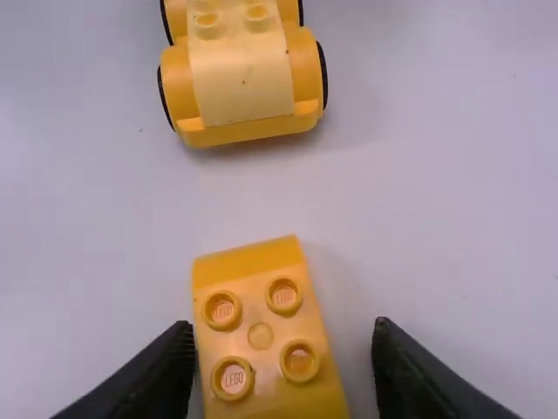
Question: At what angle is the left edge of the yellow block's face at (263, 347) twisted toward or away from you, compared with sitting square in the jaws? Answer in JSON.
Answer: {"direction": "away", "degrees": 3}

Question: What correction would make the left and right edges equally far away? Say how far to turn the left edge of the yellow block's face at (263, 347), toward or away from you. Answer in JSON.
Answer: {"turn": "toward", "degrees": 7}

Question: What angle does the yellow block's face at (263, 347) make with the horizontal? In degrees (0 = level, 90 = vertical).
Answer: 2 deg

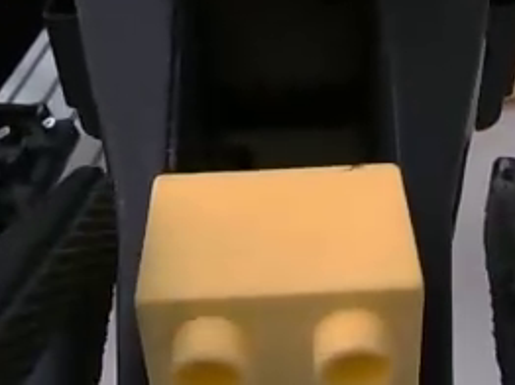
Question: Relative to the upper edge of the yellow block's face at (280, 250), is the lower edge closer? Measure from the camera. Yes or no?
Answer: yes

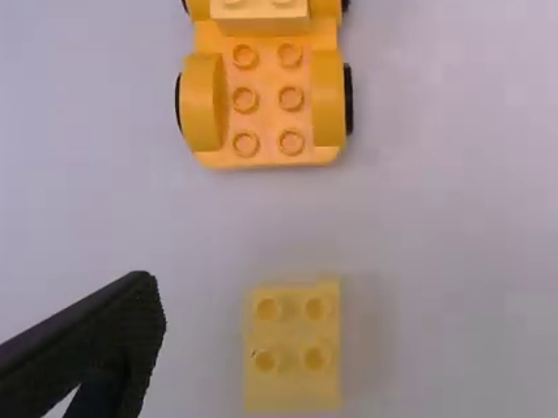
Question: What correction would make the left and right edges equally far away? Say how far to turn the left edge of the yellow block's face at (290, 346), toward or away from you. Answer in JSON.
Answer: {"turn": "toward", "degrees": 6}

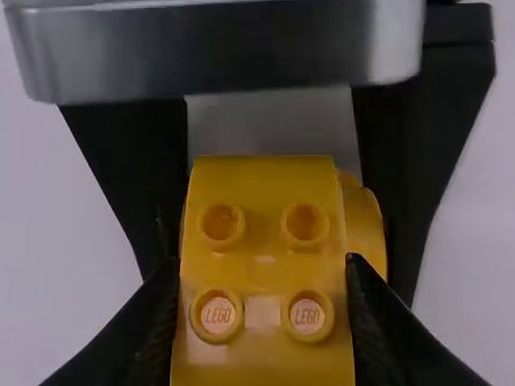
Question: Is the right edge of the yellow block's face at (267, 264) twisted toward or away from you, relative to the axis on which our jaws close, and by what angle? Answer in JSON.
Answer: {"direction": "none", "degrees": 0}

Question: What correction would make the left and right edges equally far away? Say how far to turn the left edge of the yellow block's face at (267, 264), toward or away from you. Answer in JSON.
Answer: {"turn": "none", "degrees": 0}

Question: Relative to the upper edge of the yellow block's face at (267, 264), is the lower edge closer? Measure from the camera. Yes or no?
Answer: yes

